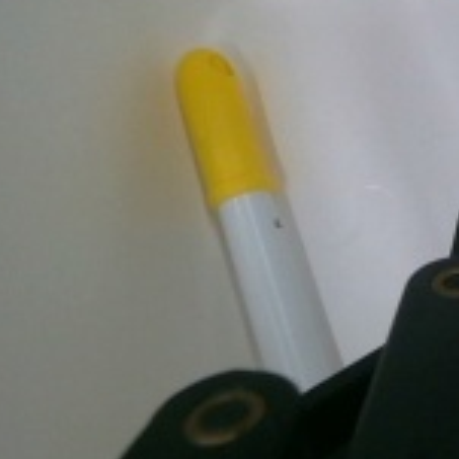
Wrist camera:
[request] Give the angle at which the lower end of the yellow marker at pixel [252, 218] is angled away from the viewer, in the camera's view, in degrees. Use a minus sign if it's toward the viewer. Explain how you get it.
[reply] Ends: lower [312, 385]; upper [193, 50]
Axis, upper to lower (right, down, forward): x=0.33, y=0.94, z=-0.02
Result: -2
